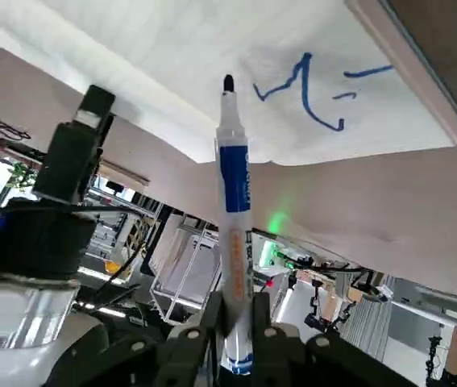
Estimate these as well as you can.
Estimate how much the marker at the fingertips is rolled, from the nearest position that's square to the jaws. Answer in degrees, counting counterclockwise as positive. 1
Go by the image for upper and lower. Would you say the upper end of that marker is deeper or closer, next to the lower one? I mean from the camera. Closer
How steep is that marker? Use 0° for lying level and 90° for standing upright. 59 degrees
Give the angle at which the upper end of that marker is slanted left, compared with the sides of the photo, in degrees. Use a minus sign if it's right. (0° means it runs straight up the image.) 3
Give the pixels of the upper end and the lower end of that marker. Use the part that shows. 228,75 and 242,373
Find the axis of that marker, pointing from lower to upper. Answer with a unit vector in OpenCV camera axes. [-0.05, -0.99, -0.16]
